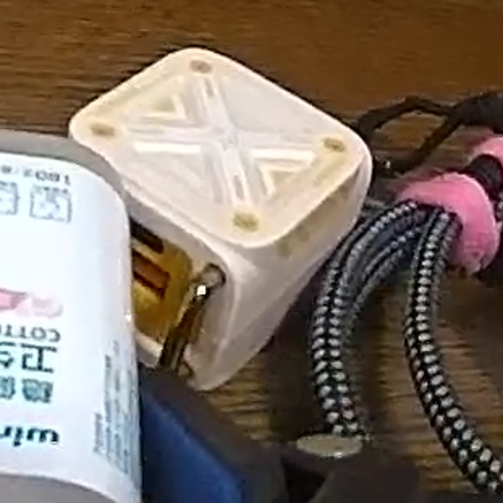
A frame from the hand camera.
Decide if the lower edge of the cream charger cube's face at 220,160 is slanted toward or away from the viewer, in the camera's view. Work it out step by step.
Normal (right, down, forward): [0.26, -0.71, -0.66]
Result: toward the viewer
